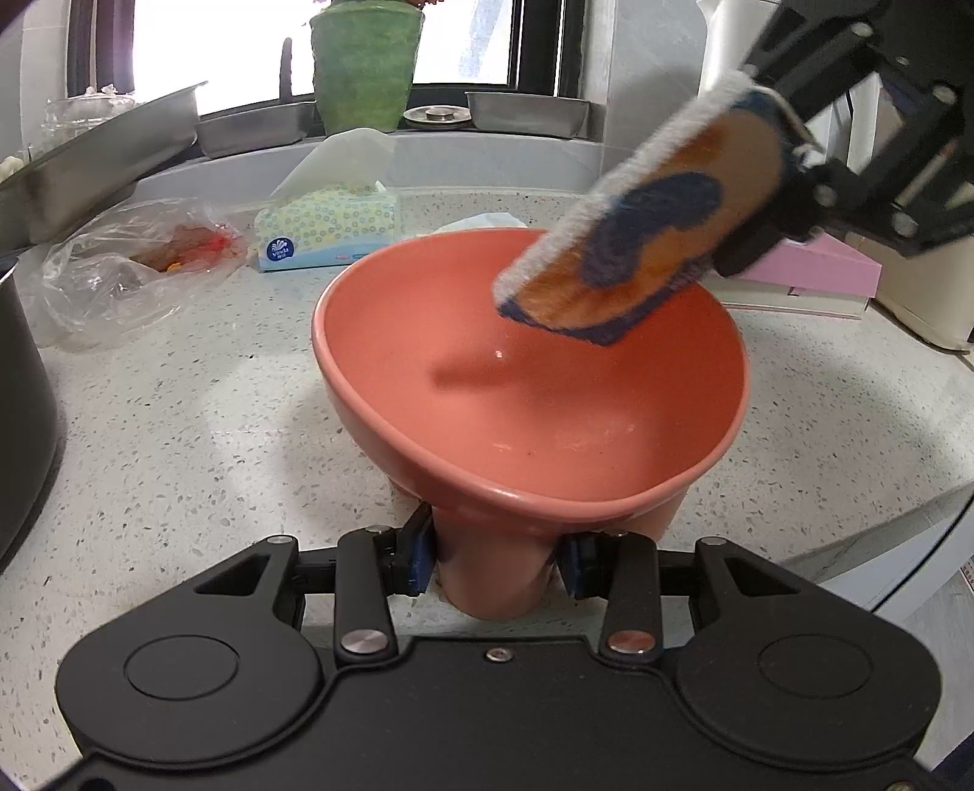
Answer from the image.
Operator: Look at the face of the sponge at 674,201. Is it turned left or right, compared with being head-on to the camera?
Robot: Right
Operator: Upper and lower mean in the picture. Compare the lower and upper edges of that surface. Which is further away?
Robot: The lower edge
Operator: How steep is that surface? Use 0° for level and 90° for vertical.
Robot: 69°
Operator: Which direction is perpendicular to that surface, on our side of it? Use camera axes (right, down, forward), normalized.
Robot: x=0.12, y=0.86, z=-0.50
